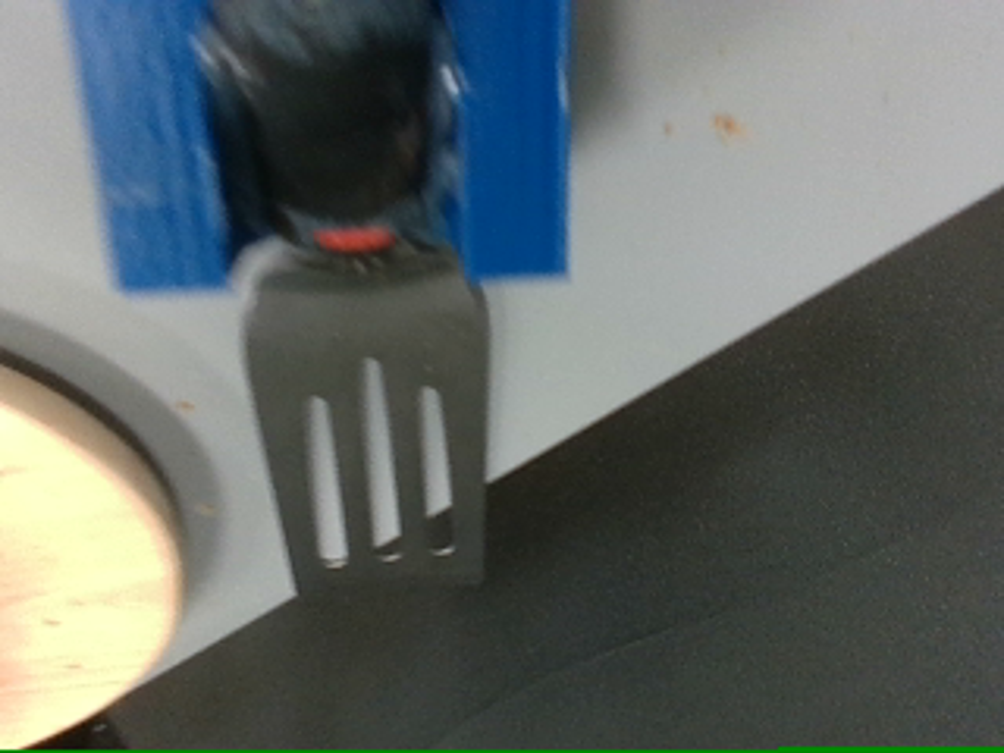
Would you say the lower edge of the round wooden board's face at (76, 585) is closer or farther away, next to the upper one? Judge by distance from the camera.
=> farther away
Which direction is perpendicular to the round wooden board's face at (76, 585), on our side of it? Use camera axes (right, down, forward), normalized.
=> [0.14, 0.63, -0.76]
